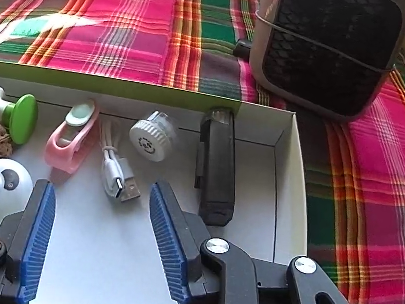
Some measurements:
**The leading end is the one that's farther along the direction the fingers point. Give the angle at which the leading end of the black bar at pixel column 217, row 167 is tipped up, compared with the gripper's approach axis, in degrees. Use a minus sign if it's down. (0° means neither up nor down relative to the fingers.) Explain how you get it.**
Ends: upper column 216, row 108; lower column 214, row 226
Axis, lower to upper (right, down, forward): [0.02, -0.84, 0.54]
Fingers: [-0.32, -0.38, 0.87]
Result: 37

